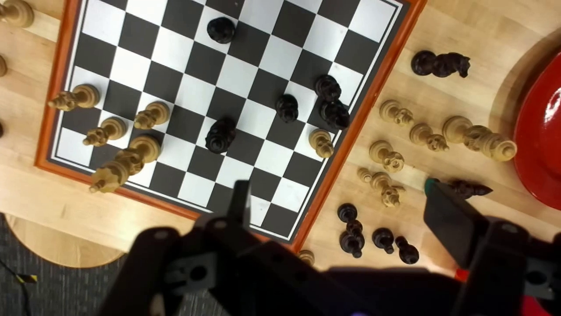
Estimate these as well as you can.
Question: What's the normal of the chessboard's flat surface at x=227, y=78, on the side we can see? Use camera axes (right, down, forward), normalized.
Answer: [0.01, 0.32, -0.95]

